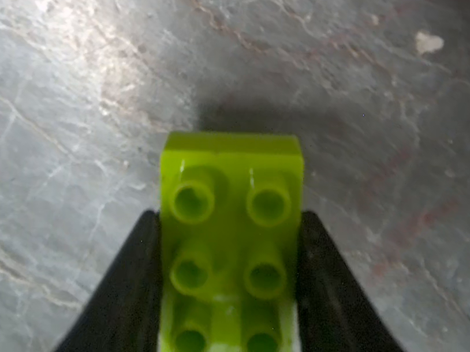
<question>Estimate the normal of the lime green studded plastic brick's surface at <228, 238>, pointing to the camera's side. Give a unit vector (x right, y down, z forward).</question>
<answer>(0.00, 0.43, -0.90)</answer>
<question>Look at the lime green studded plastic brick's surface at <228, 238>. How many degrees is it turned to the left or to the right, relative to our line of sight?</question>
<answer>Left by 1 degree</answer>
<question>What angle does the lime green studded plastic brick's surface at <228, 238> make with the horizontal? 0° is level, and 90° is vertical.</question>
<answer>9 degrees</answer>
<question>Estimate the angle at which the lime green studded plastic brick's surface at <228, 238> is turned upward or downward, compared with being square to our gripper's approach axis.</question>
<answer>Up by 23 degrees</answer>
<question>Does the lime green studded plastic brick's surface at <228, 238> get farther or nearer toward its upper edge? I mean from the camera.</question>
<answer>Nearer</answer>
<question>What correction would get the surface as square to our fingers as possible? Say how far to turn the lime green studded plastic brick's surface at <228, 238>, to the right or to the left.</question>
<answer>0 degrees</answer>
